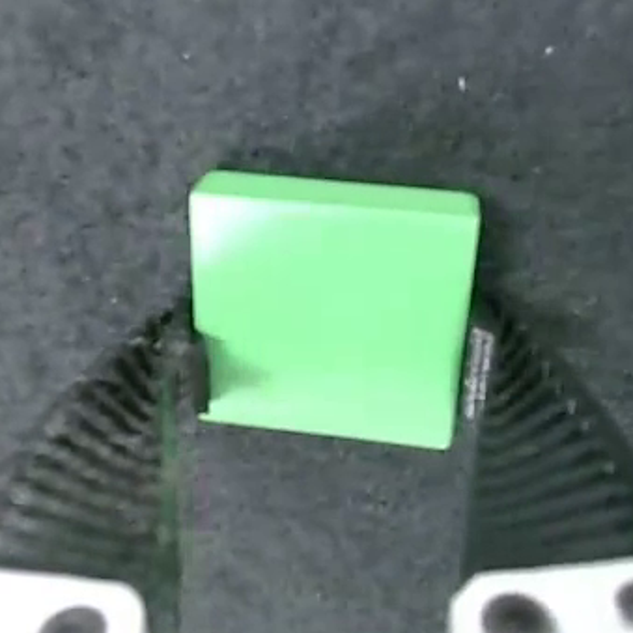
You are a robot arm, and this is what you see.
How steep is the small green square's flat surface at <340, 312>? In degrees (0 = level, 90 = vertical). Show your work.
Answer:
Normal (right, down, forward): [-0.16, 0.51, -0.85]
Up: [-0.08, 0.53, -0.84]
Result: 5°.
